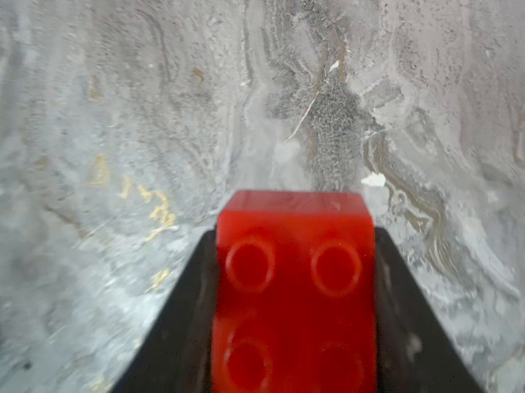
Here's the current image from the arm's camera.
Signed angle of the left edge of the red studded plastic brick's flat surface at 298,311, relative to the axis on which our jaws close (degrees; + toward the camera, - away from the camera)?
1
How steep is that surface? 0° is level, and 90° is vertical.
7°
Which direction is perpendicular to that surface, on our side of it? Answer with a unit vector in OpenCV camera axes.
(-0.07, 0.04, -1.00)
